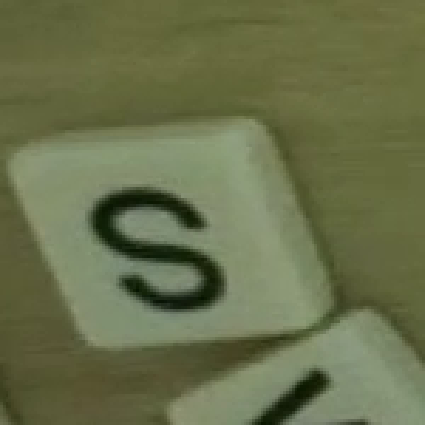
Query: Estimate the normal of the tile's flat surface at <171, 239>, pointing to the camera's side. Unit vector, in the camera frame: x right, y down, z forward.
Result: x=-0.50, y=0.48, z=-0.72
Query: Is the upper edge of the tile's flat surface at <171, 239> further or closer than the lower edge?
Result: closer
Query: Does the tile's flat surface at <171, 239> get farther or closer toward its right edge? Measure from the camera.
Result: closer
